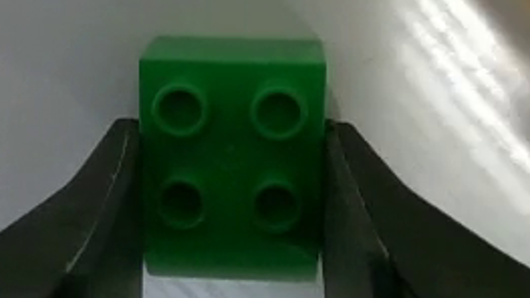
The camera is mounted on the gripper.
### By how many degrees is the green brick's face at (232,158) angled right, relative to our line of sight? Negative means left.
-3

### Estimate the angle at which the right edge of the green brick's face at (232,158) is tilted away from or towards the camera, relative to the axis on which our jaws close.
2° towards the camera.

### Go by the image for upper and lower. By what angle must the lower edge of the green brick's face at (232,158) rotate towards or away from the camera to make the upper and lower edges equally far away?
Turn it 16° towards the camera.

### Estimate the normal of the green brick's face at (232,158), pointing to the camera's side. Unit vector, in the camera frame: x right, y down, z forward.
[-0.01, 0.27, -0.96]

